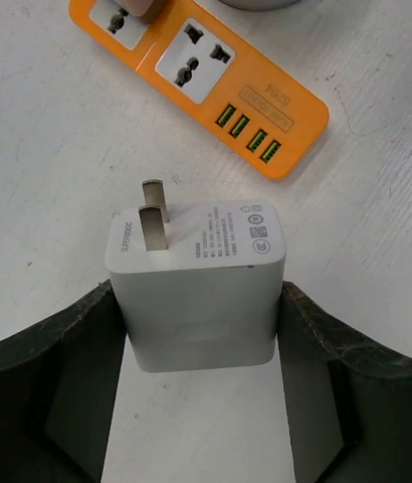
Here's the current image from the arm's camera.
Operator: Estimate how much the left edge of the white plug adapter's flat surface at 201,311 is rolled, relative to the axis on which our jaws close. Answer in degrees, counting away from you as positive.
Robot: -3
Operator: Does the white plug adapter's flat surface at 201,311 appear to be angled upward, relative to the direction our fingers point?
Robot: Yes
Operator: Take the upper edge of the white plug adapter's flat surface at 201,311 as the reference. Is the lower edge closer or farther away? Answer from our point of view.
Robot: Farther away
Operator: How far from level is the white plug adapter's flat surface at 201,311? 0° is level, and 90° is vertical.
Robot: 37°
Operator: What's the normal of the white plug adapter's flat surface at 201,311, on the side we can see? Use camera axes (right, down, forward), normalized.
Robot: [0.03, 0.67, -0.75]
